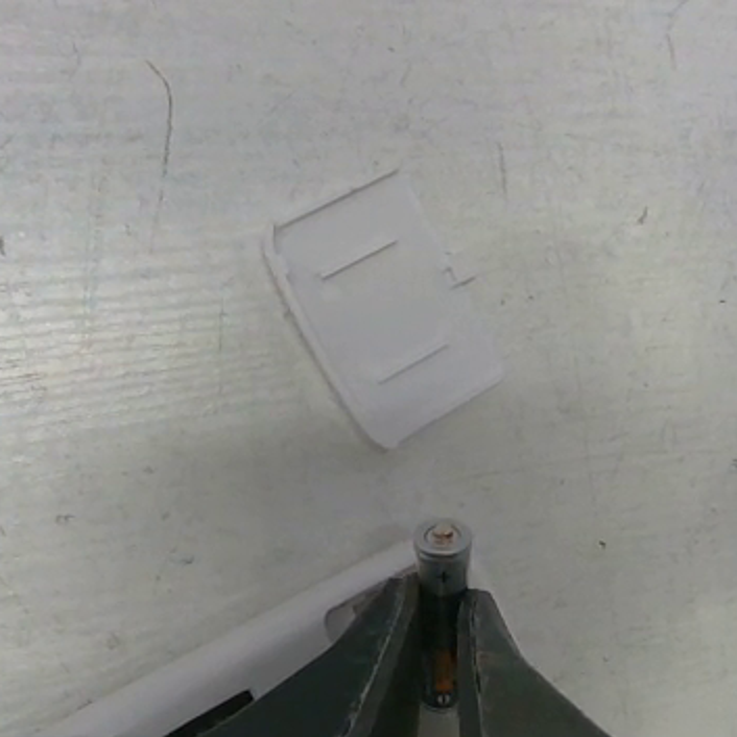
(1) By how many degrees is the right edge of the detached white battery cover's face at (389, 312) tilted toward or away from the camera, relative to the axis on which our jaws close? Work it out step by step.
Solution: Normal (right, down, forward): (0.23, -0.08, -0.97)
Line between the fingertips: (0.99, 0.00, -0.13)
Result: Away by 21°
